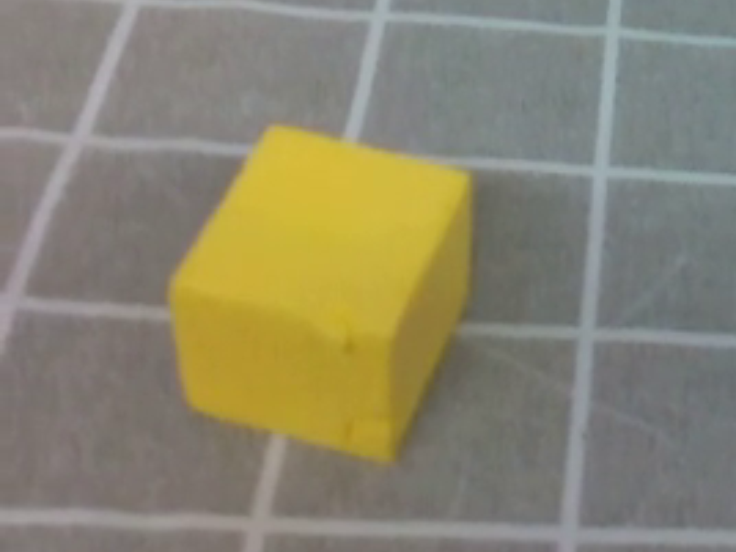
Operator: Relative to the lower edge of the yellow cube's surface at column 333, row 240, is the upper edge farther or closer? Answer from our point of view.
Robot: farther
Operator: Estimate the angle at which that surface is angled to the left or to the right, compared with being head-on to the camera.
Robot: 0 degrees
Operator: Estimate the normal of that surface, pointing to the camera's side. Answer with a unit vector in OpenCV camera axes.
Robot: (0.02, -0.57, -0.82)
